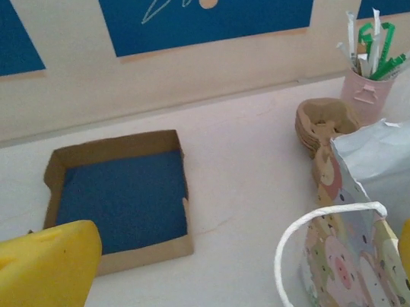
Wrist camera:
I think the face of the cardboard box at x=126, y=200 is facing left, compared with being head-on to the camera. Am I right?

yes

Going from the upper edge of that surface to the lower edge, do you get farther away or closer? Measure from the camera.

closer

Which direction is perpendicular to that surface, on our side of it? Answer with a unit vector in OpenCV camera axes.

(-0.09, -0.64, -0.76)

